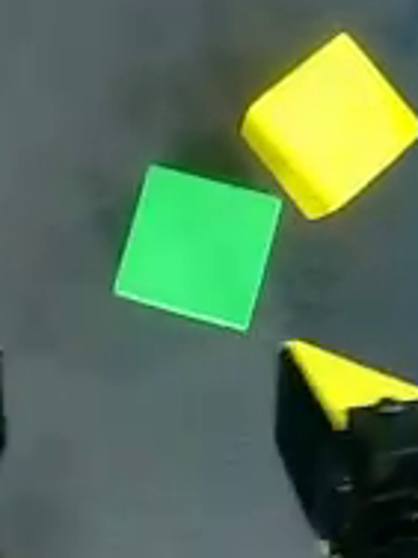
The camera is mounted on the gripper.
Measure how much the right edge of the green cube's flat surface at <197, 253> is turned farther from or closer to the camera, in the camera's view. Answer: 1 degree farther from the camera
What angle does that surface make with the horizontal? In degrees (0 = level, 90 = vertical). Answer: 0 degrees
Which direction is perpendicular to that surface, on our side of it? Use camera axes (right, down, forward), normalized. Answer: [0.03, 0.03, -1.00]
